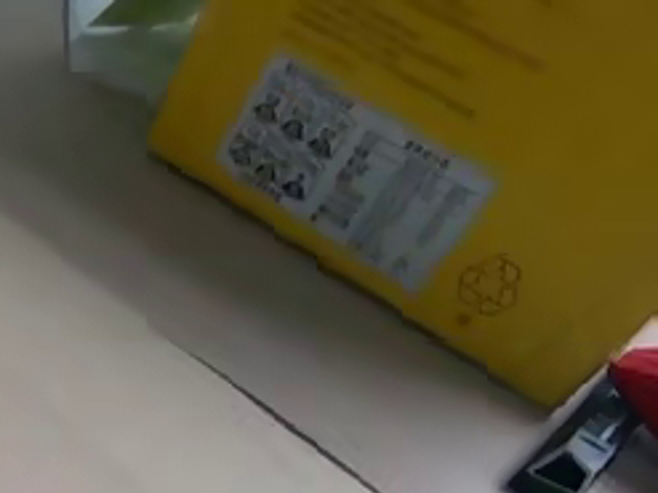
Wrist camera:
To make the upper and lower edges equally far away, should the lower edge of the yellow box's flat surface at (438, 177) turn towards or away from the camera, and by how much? turn it towards the camera by 11°
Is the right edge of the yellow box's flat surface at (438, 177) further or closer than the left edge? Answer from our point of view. closer
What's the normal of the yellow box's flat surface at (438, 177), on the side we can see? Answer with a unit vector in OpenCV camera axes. x=-0.33, y=0.23, z=-0.91
